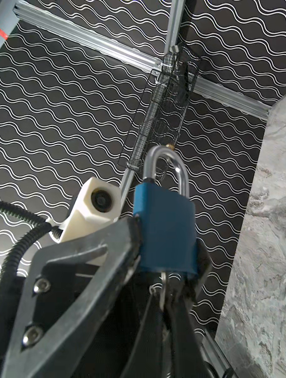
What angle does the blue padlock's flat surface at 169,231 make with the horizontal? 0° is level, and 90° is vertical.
69°

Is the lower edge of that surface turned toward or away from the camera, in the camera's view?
toward

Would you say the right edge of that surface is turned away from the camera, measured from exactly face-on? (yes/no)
yes

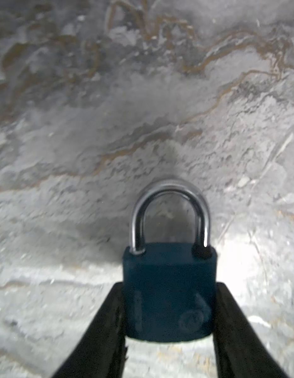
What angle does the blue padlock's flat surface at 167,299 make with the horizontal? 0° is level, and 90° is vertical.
7°

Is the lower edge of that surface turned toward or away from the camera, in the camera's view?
away

